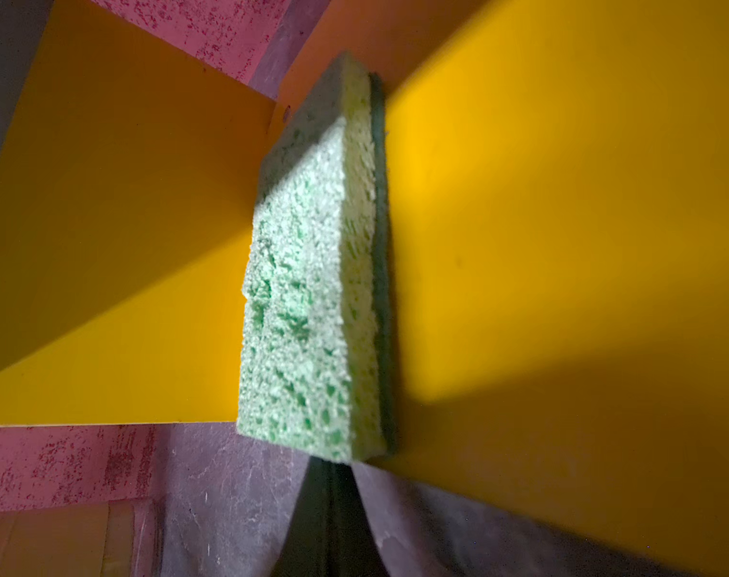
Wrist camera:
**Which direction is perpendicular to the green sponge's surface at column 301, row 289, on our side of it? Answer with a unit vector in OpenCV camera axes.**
x=-0.75, y=-0.17, z=-0.64

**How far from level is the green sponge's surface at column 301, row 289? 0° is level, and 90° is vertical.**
1°

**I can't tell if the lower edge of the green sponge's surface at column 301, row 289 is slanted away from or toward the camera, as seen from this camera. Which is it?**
toward

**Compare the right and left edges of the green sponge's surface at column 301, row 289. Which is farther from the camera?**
left

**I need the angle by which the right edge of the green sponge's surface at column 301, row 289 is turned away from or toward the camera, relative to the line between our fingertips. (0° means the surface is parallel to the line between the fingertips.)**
toward by 56°

